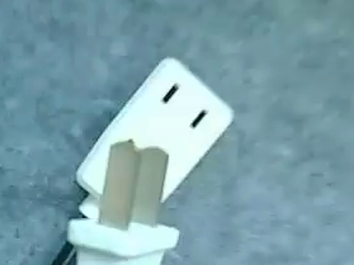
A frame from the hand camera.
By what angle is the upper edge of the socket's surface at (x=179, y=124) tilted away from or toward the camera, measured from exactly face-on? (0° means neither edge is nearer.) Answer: away from the camera by 2 degrees
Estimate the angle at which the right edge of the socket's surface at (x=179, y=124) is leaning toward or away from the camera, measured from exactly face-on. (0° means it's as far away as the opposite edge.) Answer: away from the camera by 11 degrees
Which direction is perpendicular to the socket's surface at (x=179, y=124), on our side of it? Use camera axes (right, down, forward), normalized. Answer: x=0.18, y=-0.02, z=-0.98
